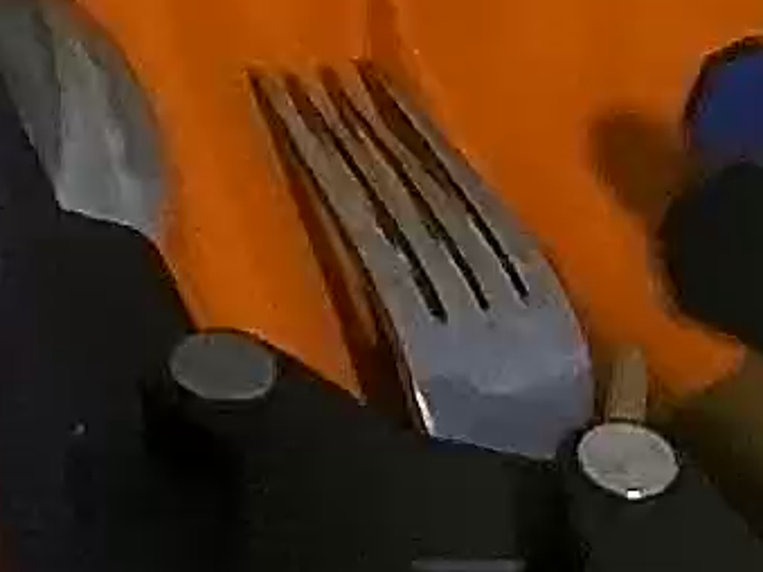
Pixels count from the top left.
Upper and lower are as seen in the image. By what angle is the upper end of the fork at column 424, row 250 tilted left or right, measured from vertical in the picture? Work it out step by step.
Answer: Ends: upper column 291, row 45; lower column 548, row 457
Result: 32° left
